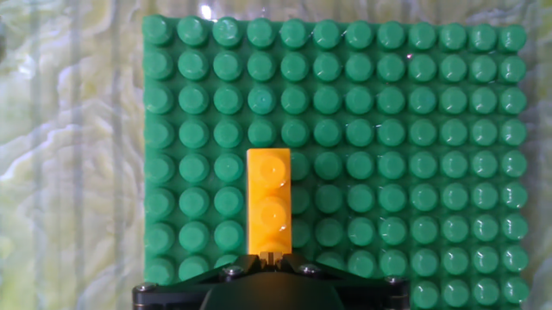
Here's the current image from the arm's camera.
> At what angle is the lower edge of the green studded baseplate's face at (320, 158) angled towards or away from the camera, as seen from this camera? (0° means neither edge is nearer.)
0°
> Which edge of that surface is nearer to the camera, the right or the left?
left
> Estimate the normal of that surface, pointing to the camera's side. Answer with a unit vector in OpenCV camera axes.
x=0.08, y=-0.01, z=-1.00
